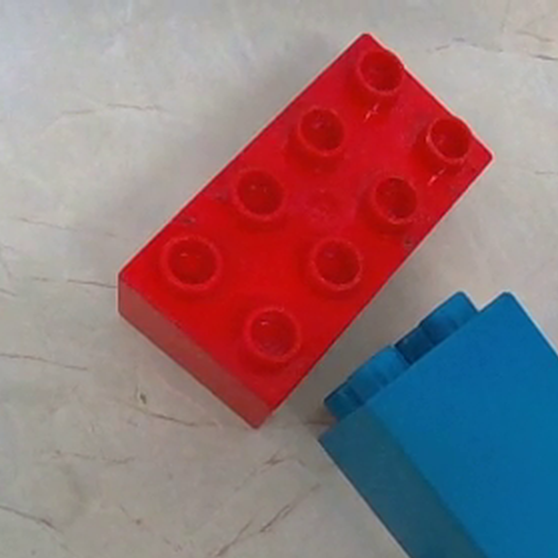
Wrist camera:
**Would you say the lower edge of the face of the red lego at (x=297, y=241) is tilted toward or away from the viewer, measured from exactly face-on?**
Toward

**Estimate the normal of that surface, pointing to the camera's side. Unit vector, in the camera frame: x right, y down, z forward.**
(0.17, -0.36, -0.92)

